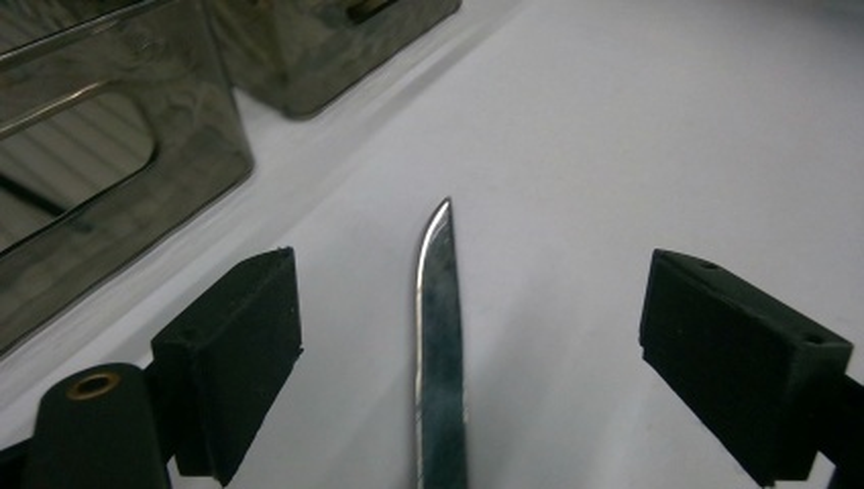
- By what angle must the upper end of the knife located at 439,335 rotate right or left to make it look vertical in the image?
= Turn it right by 1 degree.
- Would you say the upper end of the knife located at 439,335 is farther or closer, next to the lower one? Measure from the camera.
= Farther.
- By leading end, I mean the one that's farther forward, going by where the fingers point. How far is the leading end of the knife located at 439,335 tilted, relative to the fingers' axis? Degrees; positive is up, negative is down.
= 38
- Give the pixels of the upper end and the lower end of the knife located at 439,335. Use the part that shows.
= 436,198 and 442,488
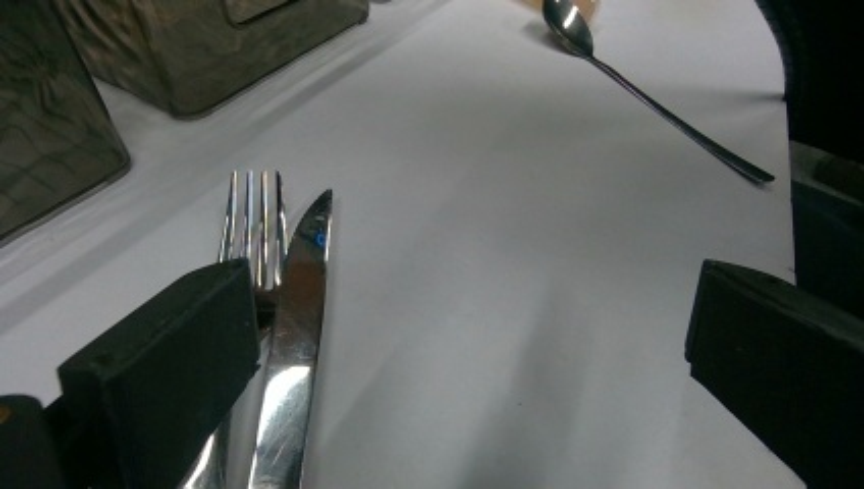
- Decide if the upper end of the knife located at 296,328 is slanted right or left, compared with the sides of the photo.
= Right.
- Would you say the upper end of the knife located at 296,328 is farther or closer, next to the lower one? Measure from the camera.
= Farther.
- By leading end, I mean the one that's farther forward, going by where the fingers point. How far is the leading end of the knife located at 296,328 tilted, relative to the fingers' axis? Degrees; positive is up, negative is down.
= 33
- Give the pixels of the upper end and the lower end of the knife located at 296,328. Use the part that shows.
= 318,188 and 271,488
